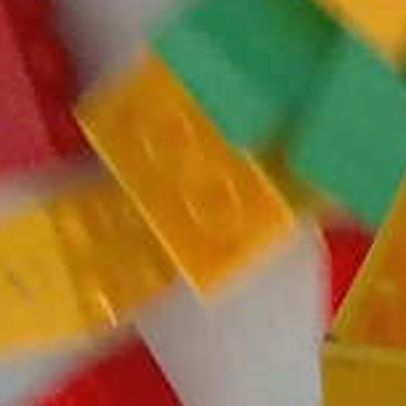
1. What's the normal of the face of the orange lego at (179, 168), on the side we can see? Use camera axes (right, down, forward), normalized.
x=-0.56, y=0.25, z=-0.79
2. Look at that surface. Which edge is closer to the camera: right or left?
The right edge.
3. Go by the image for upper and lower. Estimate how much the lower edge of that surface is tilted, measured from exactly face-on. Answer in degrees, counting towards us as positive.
-16
